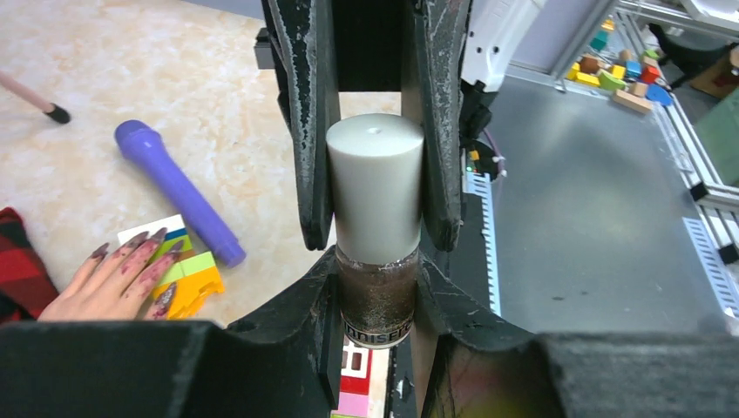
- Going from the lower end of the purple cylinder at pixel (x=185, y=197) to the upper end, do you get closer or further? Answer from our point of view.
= Further.
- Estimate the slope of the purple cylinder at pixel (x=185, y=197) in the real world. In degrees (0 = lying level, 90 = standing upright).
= 4°.
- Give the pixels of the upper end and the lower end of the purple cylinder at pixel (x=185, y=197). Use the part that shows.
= (x=121, y=123) and (x=241, y=261)
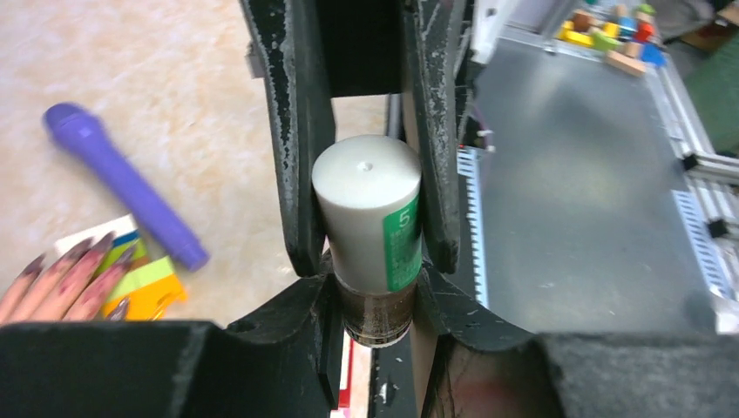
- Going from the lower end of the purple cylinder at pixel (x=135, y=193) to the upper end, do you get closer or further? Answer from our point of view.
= Further.
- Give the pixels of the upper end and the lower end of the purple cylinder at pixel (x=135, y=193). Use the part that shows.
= (x=52, y=106) and (x=203, y=265)
